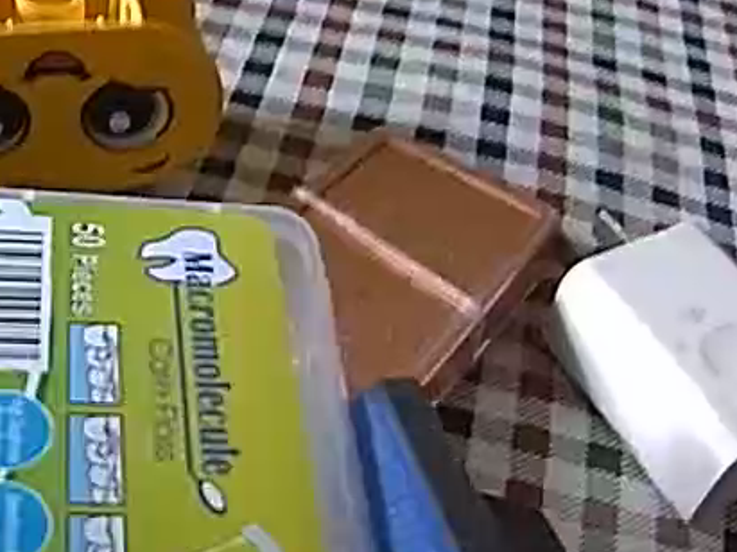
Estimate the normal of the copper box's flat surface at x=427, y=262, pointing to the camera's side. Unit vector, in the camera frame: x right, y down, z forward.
x=0.15, y=-0.69, z=-0.70

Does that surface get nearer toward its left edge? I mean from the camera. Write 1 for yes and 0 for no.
1

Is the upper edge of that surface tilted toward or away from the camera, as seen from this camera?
Away.

